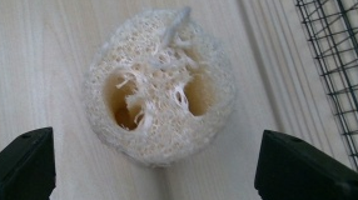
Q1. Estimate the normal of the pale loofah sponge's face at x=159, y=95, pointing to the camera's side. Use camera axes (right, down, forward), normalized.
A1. (0.12, -0.02, -0.99)

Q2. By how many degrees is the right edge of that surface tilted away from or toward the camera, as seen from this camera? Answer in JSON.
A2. {"direction": "away", "degrees": 3}

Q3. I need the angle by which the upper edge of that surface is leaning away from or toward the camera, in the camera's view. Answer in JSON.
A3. {"direction": "away", "degrees": 2}

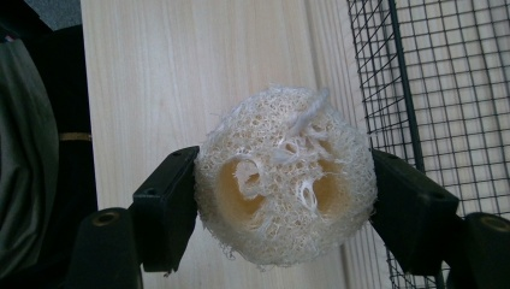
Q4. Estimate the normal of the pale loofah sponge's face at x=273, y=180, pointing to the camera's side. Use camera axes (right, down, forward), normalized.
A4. (-0.11, 0.17, -0.98)

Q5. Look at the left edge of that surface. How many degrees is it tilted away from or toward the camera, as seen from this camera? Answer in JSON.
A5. {"direction": "away", "degrees": 2}

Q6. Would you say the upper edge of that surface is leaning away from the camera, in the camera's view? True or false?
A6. False.

